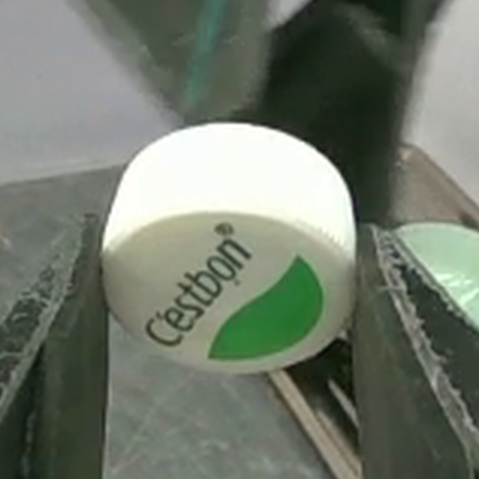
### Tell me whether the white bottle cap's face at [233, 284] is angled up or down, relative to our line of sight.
down

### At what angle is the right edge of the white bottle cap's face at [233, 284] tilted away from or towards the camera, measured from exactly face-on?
towards by 2°

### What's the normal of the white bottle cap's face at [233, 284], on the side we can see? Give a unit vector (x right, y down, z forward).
x=-0.02, y=0.69, z=-0.72

